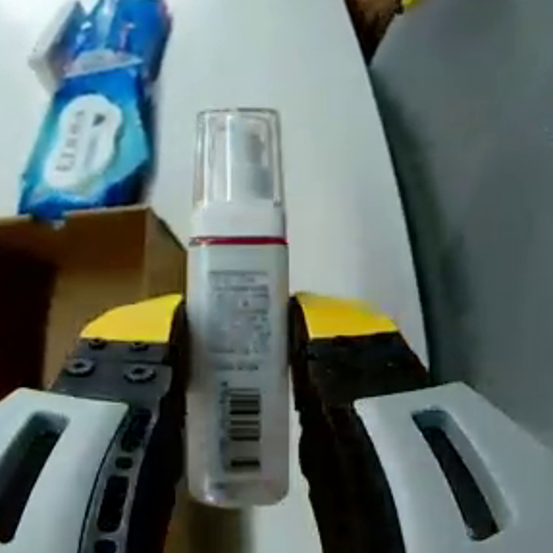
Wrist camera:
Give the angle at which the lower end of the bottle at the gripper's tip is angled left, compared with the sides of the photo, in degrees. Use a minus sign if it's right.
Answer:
0
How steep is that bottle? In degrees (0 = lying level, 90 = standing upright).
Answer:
10°
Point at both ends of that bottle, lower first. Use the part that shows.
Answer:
(x=237, y=507) and (x=239, y=110)
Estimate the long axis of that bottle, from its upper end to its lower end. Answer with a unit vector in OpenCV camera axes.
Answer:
[0.02, 0.99, -0.13]
